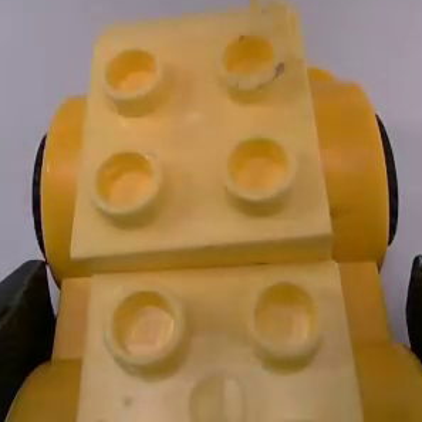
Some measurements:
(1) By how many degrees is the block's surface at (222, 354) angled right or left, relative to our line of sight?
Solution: 3 degrees left.
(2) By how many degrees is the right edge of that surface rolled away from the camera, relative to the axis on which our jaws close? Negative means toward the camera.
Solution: -1
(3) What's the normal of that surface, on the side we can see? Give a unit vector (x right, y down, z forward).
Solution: x=-0.07, y=-0.35, z=-0.93
